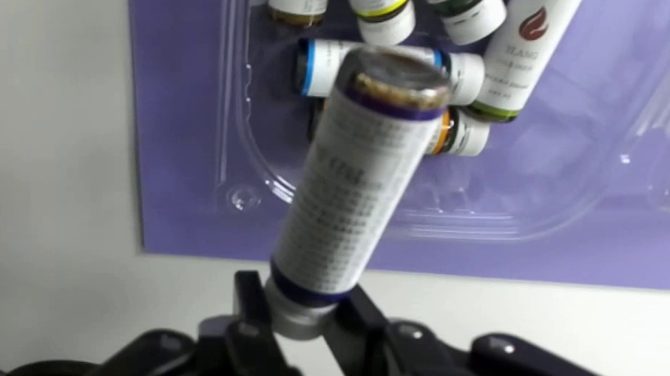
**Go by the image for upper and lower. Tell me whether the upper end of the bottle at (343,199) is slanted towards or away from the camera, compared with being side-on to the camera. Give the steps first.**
Ends: upper (409,49); lower (283,335)
Axis, lower to upper (right, down, forward): x=0.32, y=-0.80, z=-0.51
Result: towards the camera

